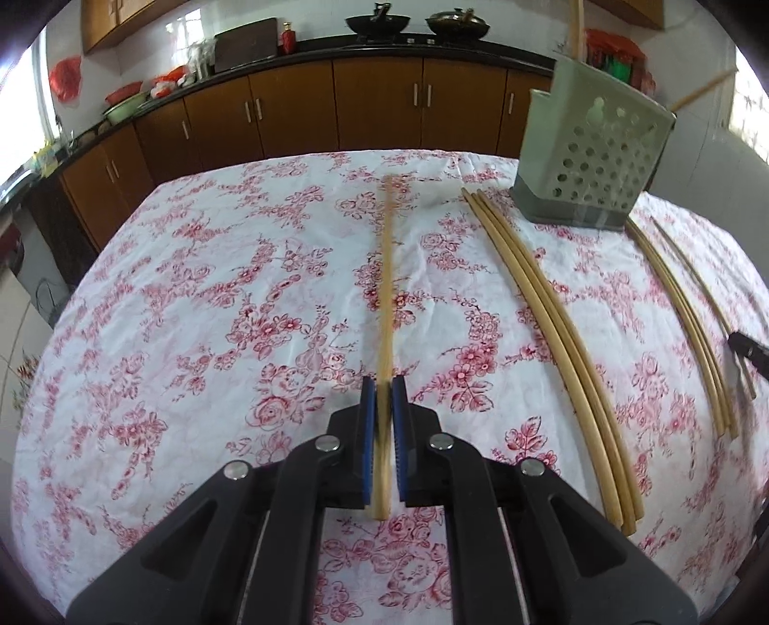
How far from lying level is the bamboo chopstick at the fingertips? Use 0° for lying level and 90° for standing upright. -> 2 degrees
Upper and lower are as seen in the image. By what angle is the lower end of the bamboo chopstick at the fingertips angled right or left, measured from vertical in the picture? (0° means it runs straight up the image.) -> left by 1 degree
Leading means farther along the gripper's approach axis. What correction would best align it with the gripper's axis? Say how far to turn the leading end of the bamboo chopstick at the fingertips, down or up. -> turn it down by 35 degrees
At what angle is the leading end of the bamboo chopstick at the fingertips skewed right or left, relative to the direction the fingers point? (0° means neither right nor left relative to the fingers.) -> right by 2 degrees
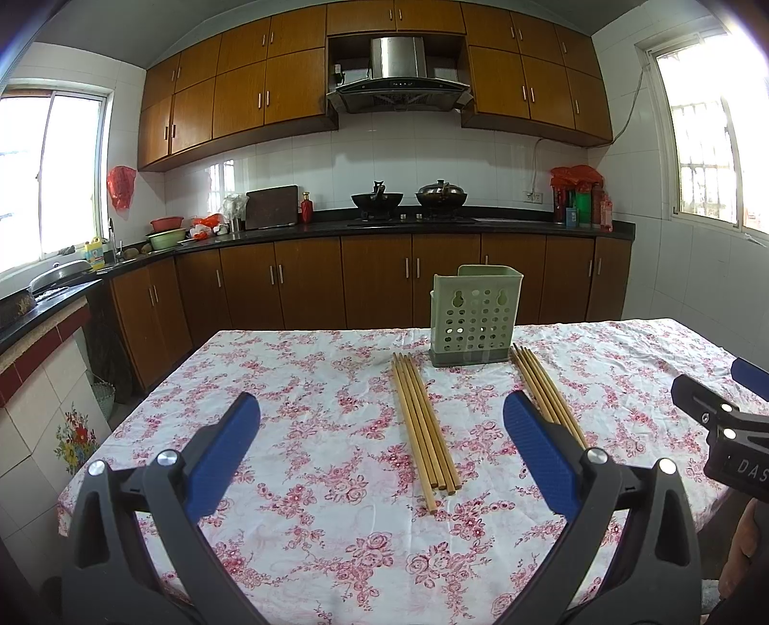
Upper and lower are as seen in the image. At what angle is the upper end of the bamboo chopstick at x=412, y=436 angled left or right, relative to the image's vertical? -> left by 15 degrees
